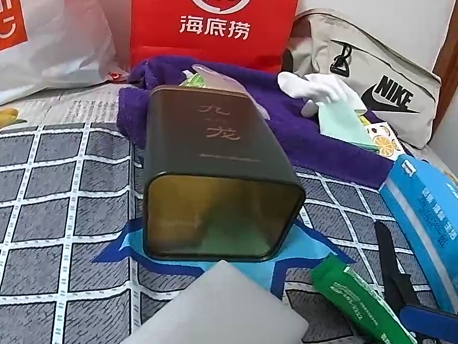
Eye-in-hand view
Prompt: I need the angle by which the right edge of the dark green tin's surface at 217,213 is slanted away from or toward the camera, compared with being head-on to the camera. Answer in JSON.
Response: {"direction": "away", "degrees": 11}

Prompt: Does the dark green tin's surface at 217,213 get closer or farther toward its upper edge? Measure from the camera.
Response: Closer.

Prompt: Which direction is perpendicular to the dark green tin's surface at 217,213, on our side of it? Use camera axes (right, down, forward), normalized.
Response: [0.17, 0.58, -0.79]

